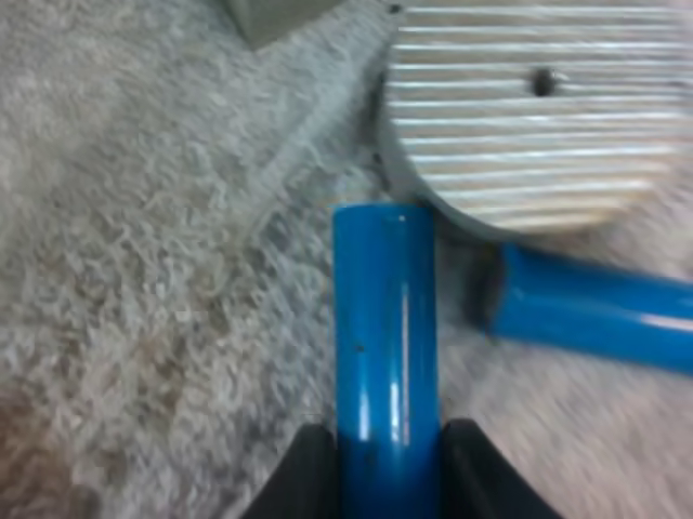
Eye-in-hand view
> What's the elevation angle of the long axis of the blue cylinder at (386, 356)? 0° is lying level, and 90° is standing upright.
8 degrees.
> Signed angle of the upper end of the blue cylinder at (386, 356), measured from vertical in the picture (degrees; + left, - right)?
1
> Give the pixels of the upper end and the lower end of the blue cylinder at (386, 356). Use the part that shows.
(382, 204) and (390, 518)
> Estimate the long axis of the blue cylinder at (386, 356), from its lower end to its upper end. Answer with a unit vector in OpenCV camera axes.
x=-0.01, y=-0.99, z=0.17
